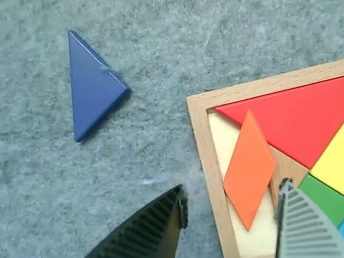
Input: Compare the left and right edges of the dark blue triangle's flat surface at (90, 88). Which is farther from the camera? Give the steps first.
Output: Normal (right, down, forward): [-0.14, 0.06, -0.99]
Result: left
